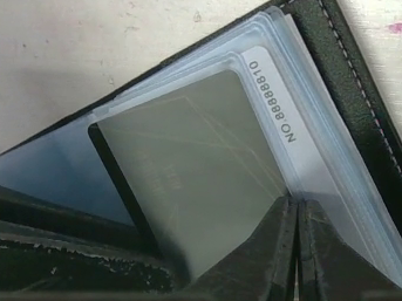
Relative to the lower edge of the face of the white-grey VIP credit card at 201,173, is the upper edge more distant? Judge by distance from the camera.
no

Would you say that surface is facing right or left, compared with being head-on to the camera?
left

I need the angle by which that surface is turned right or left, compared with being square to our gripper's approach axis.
20 degrees left

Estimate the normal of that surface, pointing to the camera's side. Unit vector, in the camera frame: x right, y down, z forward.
(-0.46, 0.26, -0.85)

